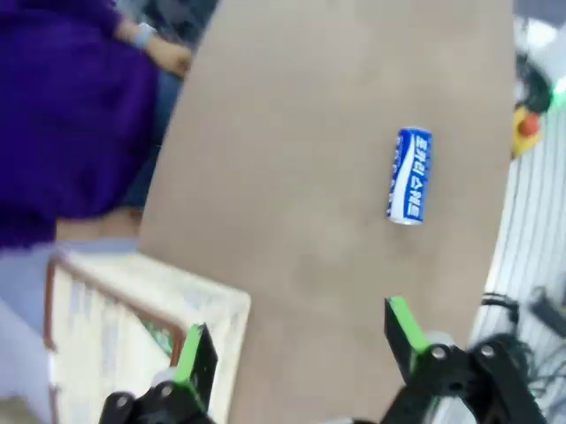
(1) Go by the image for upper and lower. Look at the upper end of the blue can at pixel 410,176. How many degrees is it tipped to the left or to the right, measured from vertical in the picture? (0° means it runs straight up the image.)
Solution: Right by 6°.
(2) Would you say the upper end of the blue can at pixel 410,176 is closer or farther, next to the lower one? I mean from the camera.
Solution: Farther.
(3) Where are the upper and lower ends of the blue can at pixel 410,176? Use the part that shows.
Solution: 415,128 and 404,224
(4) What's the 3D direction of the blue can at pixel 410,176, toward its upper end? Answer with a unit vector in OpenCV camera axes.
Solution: [0.17, -0.98, 0.08]
